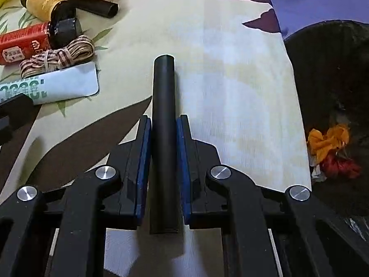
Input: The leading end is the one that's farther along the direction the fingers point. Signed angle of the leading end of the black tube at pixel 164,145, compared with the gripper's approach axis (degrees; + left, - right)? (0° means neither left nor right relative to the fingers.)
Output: 0
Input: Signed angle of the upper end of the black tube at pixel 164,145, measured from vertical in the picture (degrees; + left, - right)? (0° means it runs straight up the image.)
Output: -1
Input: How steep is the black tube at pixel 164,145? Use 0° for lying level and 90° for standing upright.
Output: 1 degree
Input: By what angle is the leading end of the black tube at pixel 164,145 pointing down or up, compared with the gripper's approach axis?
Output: 34 degrees up
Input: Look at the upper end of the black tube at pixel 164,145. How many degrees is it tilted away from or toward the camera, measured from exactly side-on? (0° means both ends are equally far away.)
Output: 26 degrees away
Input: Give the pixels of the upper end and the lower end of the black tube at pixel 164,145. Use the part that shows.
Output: 164,55 and 163,233
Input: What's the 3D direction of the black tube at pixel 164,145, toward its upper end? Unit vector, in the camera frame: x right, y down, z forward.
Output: x=-0.03, y=-0.91, z=0.41
